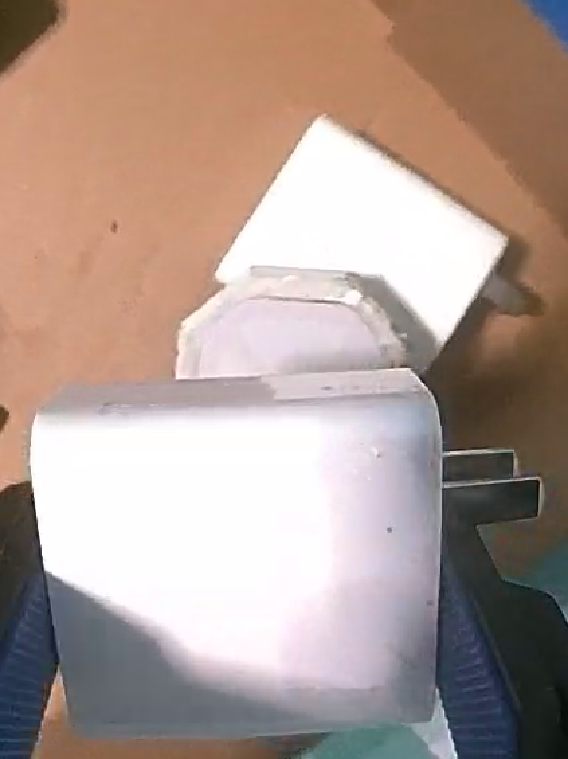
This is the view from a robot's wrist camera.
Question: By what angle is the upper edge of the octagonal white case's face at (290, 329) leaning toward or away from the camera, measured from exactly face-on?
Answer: 3° toward

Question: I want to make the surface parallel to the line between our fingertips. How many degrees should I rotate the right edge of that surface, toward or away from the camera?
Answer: turn it 4° away from the camera

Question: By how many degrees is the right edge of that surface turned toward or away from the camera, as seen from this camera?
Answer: 0°

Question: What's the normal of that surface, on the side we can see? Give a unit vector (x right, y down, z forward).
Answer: (-0.01, 0.12, -0.99)

